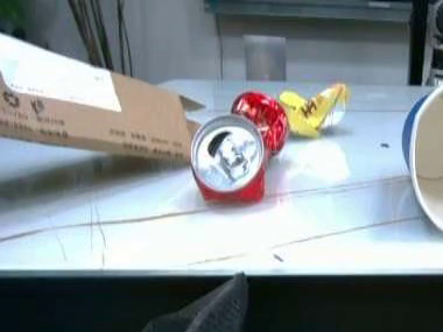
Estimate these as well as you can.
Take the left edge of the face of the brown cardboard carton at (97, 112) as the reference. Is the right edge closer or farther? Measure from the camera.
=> Farther.
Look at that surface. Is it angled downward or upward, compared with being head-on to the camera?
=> Up.
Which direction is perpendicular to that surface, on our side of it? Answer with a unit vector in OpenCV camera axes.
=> [0.49, -0.62, -0.61]
